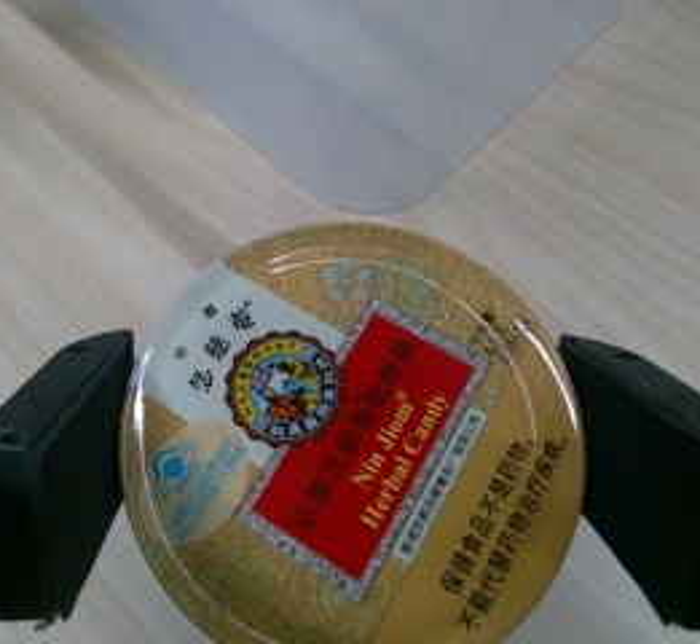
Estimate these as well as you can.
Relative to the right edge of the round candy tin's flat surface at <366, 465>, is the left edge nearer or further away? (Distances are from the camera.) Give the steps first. Normal (right, down, forward): x=0.11, y=-0.22, z=-0.97
Result: nearer
